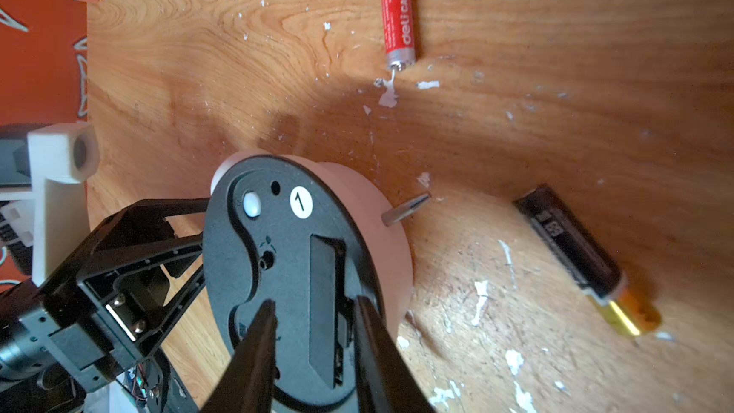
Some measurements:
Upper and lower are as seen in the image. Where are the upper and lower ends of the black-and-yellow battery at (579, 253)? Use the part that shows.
(528, 192) and (645, 334)
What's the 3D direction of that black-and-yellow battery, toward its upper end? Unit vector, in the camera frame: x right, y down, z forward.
(-0.54, -0.84, 0.09)
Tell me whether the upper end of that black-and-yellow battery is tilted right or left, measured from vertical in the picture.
left
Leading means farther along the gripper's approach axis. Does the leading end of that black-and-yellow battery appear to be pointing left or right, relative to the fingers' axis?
left
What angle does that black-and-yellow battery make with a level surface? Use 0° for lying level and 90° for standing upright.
0°
